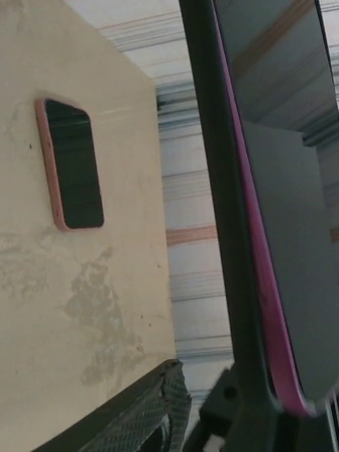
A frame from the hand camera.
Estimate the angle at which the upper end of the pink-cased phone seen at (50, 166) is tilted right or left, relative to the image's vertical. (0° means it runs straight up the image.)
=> Left by 9 degrees
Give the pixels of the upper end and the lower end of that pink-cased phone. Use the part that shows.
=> (39, 97) and (60, 231)
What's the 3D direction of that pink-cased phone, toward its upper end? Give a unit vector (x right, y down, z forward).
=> [-0.13, -0.99, 0.01]
